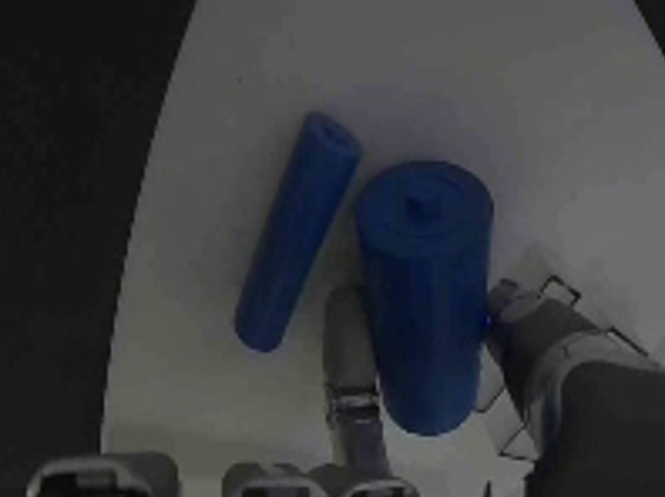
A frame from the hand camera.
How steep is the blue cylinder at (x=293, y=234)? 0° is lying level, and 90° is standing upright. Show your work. Ends: lower (x=252, y=347); upper (x=338, y=124)
Axis, upper to lower (right, down, forward): (-0.43, 0.78, 0.46)
Up: (0.18, 0.56, -0.81)
Result: 1°
